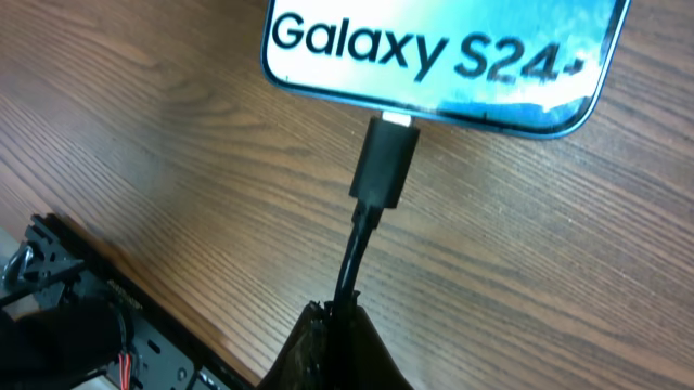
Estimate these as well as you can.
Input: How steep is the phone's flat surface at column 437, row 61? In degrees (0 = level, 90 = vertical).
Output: 6 deg
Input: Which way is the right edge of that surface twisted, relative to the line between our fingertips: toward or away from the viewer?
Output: toward
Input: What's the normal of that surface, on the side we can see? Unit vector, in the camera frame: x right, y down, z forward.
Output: (-0.29, 0.12, -0.95)
